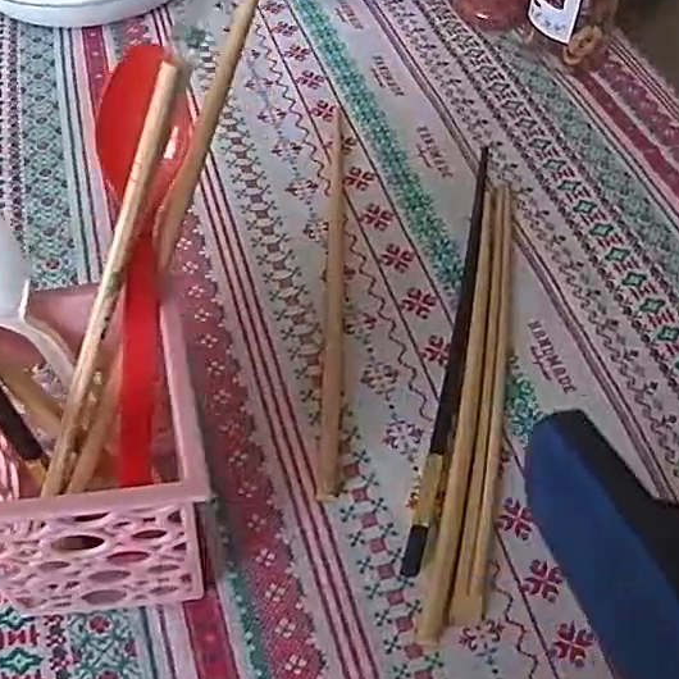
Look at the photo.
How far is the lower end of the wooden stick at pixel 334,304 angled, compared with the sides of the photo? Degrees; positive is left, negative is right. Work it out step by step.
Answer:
Ends: lower 327,497; upper 336,109
Result: 1
